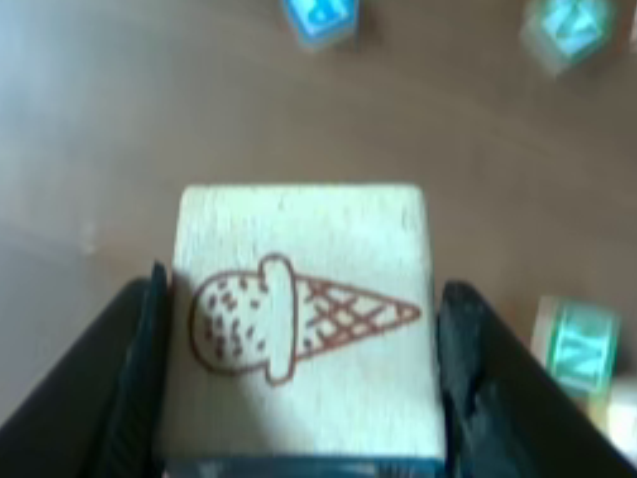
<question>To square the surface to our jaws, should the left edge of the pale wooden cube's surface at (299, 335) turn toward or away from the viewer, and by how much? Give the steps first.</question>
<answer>Normal (right, down, forward): (-0.04, -0.35, -0.94)
Line between the fingertips: (1.00, 0.01, 0.01)
Result: Turn it toward the viewer by 3°</answer>
